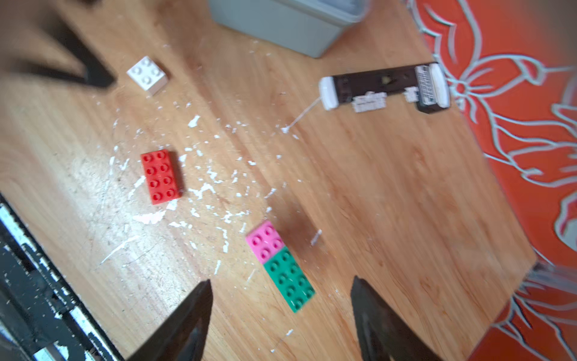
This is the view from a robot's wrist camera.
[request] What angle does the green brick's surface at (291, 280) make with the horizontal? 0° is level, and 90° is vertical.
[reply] 0 degrees
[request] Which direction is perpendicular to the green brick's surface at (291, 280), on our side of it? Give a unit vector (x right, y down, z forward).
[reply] [0.28, -0.05, -0.96]
